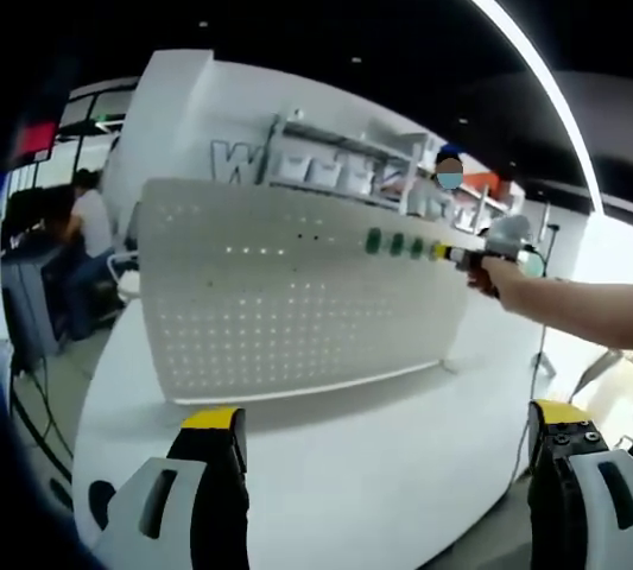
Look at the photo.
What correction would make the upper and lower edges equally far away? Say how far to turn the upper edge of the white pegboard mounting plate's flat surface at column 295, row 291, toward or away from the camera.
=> Turn it 23° away from the camera.
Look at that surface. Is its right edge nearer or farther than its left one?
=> Farther.
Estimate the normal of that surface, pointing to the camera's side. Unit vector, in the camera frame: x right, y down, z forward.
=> x=0.34, y=0.36, z=-0.87
